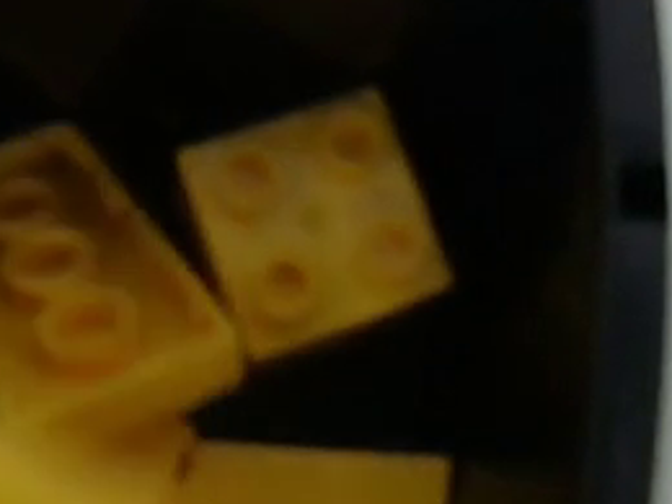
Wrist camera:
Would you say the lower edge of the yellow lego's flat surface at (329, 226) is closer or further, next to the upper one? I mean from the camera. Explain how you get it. Normal (right, down, forward): x=0.11, y=-0.12, z=-0.99
Result: Closer
